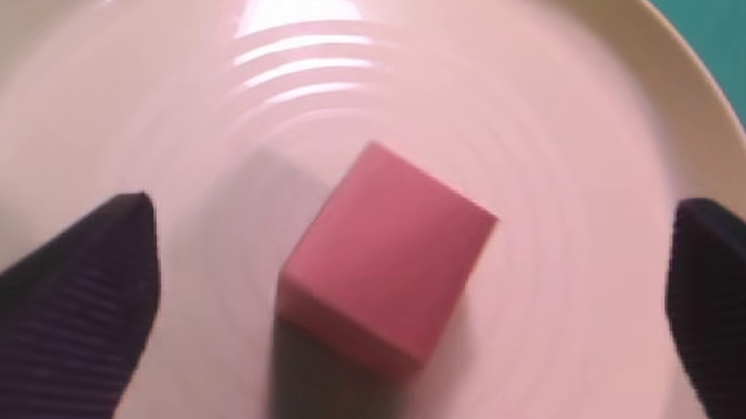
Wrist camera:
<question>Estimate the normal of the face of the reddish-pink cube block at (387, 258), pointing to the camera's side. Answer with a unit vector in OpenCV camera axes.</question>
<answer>x=0.06, y=-0.33, z=-0.94</answer>
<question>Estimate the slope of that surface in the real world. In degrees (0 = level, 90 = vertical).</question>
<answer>3°</answer>
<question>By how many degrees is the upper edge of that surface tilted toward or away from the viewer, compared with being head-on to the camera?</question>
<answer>16° away</answer>
